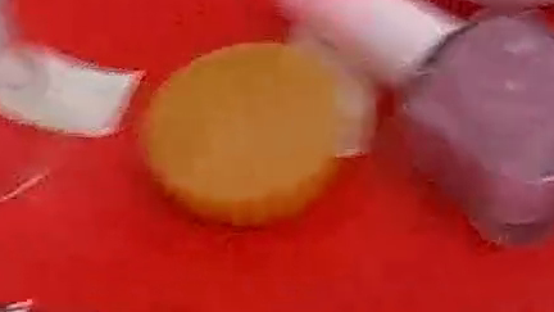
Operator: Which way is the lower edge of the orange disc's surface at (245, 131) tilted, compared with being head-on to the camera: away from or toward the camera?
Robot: Toward the camera
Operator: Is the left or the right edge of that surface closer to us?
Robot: The right edge
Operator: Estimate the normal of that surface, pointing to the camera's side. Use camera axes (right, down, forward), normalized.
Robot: x=-0.16, y=-0.55, z=-0.82
